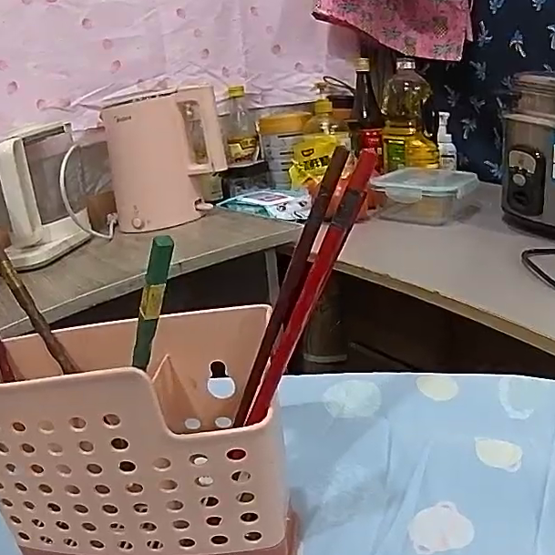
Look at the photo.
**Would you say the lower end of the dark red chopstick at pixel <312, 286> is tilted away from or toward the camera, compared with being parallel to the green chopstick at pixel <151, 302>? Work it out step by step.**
Ends: lower <252, 424>; upper <375, 151>
Axis, upper to lower (right, down, forward): (-0.38, 0.91, 0.17)
Other ends: lower <139, 369>; upper <164, 235>
Other axis, upper to lower: (-0.29, 0.76, 0.57)
Result: Toward the camera.

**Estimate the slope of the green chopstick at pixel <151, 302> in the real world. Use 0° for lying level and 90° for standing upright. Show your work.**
Ends: upper <164, 235>; lower <139, 369>
Axis, lower to upper (right, down, forward): (0.29, -0.76, -0.57)
Up: (-0.15, -0.93, -0.34)
Result: 60 deg.

